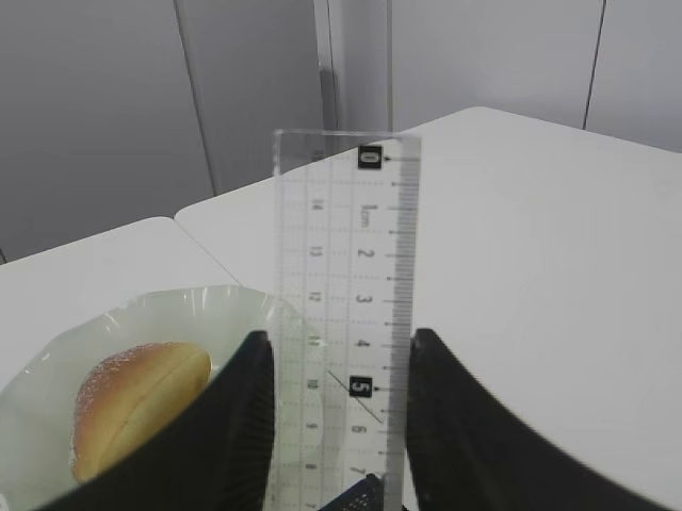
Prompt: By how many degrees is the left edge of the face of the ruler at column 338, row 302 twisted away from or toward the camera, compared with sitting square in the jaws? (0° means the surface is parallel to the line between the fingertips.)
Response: away from the camera by 7 deg

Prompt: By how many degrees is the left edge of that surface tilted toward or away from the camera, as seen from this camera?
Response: away from the camera by 7 deg

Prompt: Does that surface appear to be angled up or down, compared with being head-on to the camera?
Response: down

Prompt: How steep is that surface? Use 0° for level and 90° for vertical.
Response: 68 deg

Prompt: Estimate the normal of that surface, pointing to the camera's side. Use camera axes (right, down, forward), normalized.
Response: (-0.11, 0.18, -0.98)

